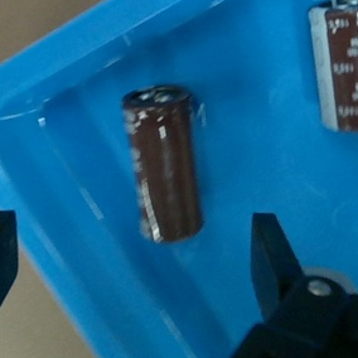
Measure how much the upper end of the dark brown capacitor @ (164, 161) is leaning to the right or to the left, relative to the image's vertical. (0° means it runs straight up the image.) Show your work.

Ends: upper (155, 86); lower (174, 241)
Result: left by 7 deg

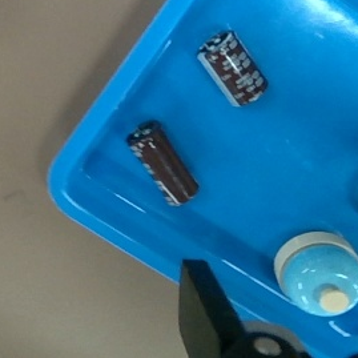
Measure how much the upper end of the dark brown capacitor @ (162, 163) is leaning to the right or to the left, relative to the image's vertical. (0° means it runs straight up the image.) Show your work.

Ends: upper (137, 127); lower (187, 200)
Result: left by 34 deg

